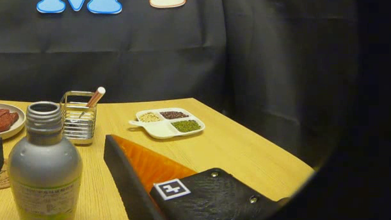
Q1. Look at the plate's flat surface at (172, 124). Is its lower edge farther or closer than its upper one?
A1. Closer.

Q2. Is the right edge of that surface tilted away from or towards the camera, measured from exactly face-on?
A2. Away.

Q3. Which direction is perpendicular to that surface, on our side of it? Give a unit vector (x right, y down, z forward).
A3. (0.17, -0.91, -0.39)

